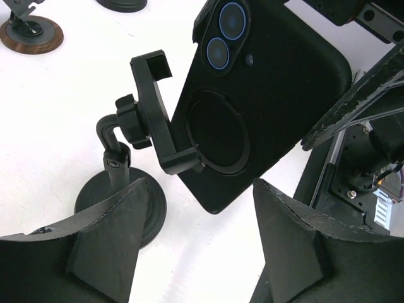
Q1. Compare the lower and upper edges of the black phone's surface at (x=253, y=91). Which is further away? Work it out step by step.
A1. Normal (right, down, forward): [-0.70, 0.42, -0.57]
Result: the lower edge

